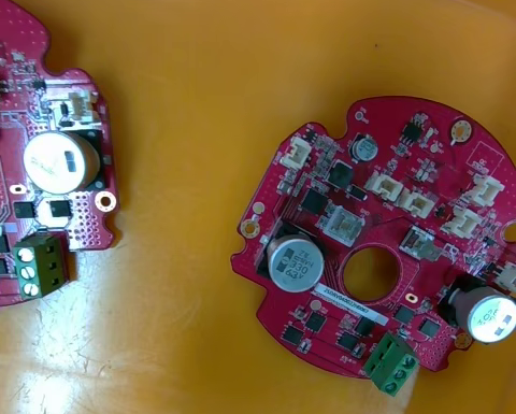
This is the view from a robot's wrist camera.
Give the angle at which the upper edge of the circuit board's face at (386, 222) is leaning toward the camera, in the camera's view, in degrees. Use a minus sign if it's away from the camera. 10
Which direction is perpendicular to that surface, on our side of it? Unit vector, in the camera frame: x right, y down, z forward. x=0.04, y=0.12, z=-0.99
